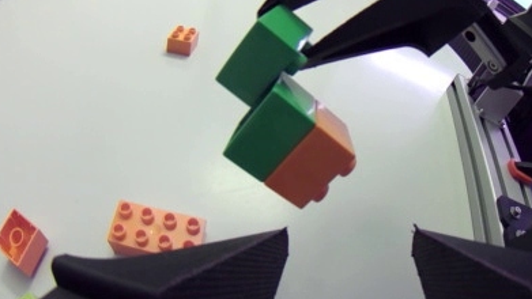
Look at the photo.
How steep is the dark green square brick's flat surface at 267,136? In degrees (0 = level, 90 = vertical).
72 deg
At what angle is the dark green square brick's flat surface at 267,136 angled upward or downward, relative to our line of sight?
24 deg down
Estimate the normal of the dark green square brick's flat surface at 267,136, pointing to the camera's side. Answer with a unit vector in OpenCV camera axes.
[-0.17, 0.44, -0.88]
